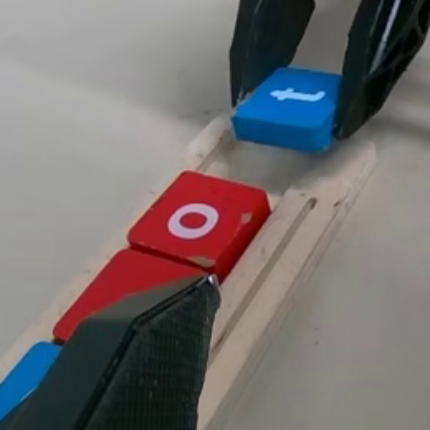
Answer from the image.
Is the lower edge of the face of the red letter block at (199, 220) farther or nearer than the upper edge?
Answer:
nearer
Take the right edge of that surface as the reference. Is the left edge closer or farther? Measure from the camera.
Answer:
farther
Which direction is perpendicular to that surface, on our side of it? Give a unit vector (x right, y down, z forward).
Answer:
[-0.22, -0.70, -0.68]
